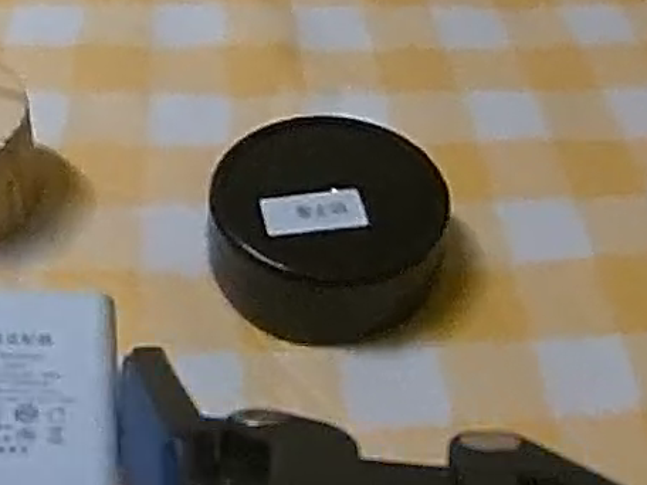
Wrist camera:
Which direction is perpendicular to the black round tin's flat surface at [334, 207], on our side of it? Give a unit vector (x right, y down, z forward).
x=0.06, y=-0.68, z=-0.73
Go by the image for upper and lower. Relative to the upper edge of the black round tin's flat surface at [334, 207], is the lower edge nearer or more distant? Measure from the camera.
Nearer
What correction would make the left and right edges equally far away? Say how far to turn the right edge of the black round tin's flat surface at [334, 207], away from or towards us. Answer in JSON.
{"turn": "towards", "degrees": 5}
